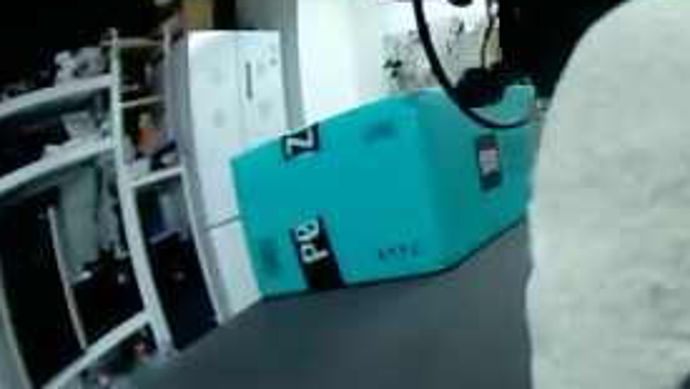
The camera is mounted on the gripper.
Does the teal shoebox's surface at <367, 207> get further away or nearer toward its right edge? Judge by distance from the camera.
Nearer
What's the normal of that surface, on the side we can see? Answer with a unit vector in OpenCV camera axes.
x=-0.61, y=0.20, z=-0.76
